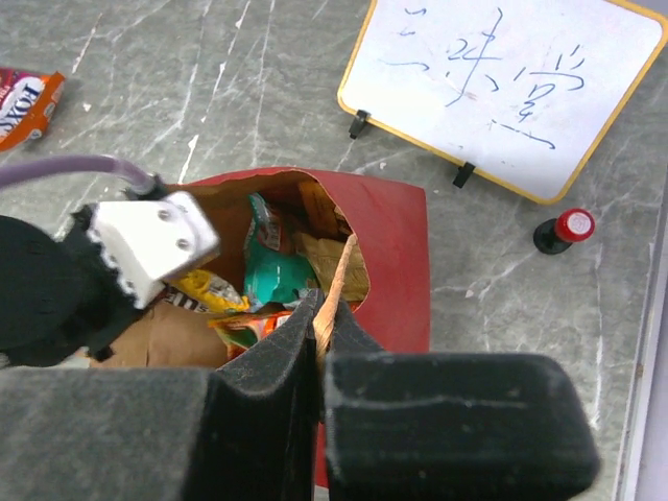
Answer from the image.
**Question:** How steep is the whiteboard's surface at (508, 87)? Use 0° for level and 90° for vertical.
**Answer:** 31°

